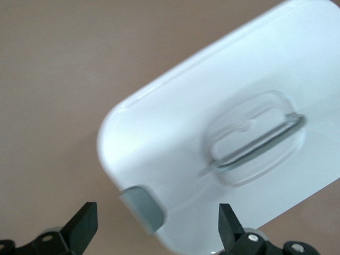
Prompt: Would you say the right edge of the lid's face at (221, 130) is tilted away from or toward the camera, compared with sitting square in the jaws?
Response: Away.

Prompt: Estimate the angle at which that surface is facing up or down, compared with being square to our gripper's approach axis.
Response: Down by 7 deg.

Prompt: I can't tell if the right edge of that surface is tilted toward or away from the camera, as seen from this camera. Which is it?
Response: Away.

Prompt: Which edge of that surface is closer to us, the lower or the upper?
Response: Upper.

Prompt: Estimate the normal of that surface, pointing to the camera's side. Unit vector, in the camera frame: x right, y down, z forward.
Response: (0.14, 0.19, -0.97)

